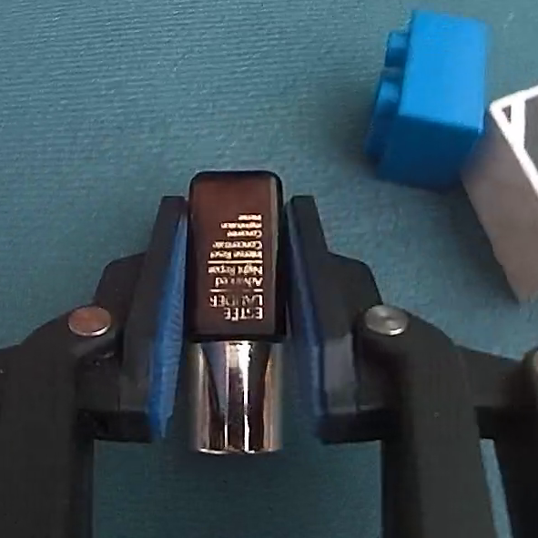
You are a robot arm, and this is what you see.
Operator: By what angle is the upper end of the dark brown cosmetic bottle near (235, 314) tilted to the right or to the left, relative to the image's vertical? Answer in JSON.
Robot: {"direction": "left", "degrees": 1}
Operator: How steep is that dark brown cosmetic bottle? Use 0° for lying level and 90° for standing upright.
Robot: 6°
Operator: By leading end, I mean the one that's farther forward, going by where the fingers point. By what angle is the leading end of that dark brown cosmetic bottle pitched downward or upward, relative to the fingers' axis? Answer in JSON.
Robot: {"direction": "up", "degrees": 42}
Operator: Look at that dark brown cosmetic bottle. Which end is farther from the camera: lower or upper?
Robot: Upper
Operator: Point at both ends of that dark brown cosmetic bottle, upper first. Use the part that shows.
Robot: (231, 172) and (238, 454)
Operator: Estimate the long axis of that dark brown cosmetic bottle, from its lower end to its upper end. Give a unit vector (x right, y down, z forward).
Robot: [-0.05, -0.98, 0.22]
